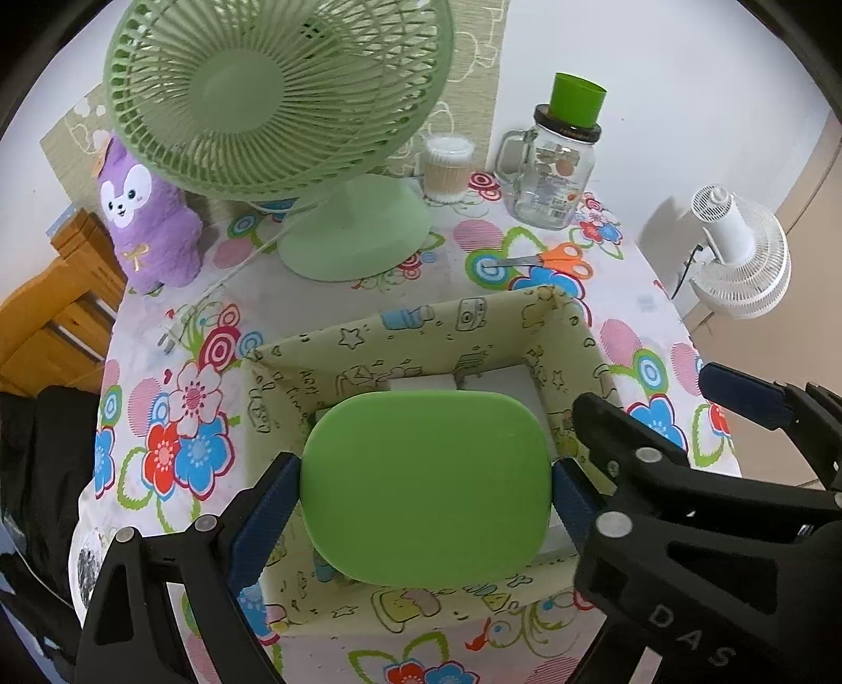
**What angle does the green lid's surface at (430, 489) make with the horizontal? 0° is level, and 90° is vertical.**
11°

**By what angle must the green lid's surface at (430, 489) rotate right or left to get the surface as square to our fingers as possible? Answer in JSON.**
{"turn": "right", "degrees": 1}

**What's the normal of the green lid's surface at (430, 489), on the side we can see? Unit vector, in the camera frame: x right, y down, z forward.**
[-0.02, -0.31, -0.95]

